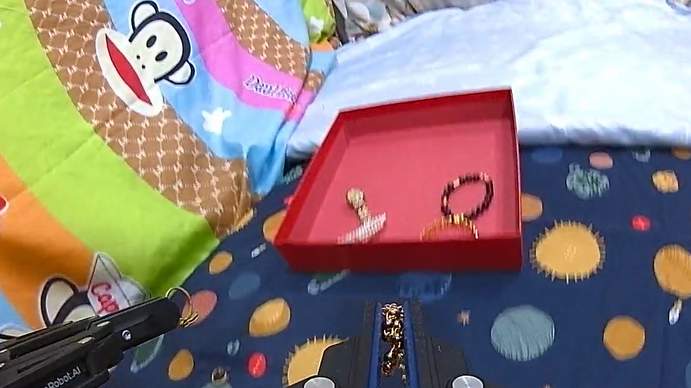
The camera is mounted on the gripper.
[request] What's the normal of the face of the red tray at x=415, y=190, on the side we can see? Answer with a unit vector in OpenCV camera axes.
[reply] x=-0.36, y=-0.71, z=-0.61
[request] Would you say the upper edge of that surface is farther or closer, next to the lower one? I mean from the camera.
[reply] Farther
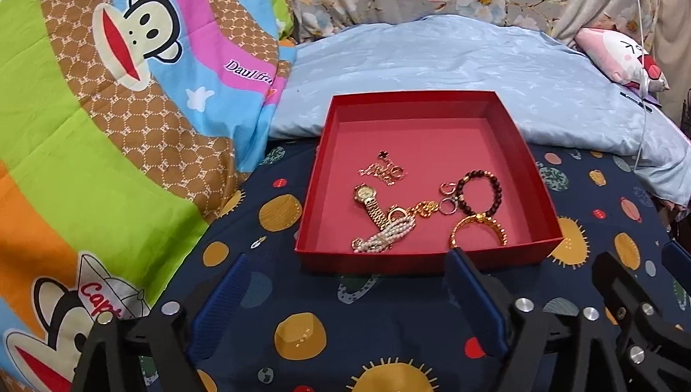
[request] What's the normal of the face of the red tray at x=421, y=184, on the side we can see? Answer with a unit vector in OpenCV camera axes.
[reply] x=-0.15, y=-0.61, z=-0.78
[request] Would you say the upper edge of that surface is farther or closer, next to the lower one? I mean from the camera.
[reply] Farther
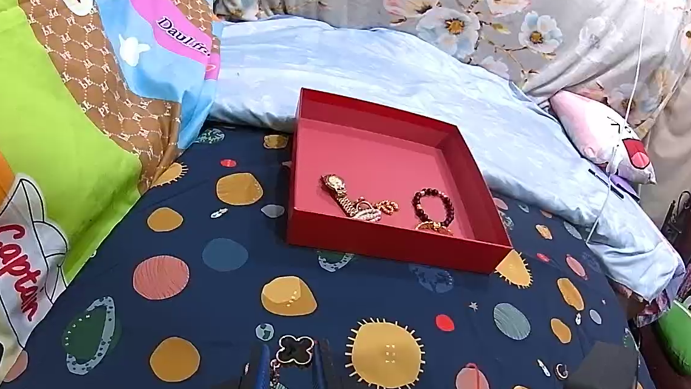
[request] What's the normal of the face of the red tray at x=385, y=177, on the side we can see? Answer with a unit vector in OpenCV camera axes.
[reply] x=0.28, y=-0.72, z=-0.64
